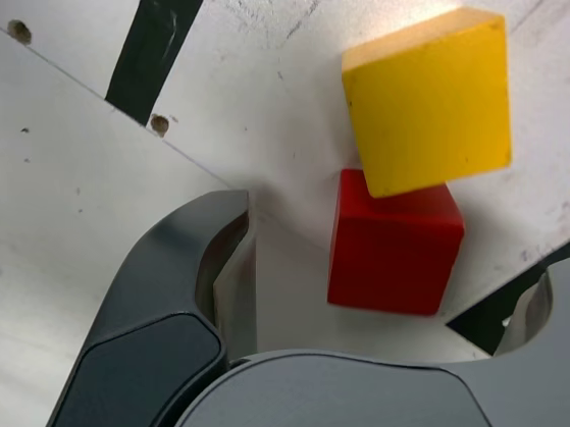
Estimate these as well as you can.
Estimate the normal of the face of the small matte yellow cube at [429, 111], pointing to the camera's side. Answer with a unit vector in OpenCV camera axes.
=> (-0.16, 0.45, -0.88)
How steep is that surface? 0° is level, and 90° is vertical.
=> 3 degrees.
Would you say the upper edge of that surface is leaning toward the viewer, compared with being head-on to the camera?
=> Yes.
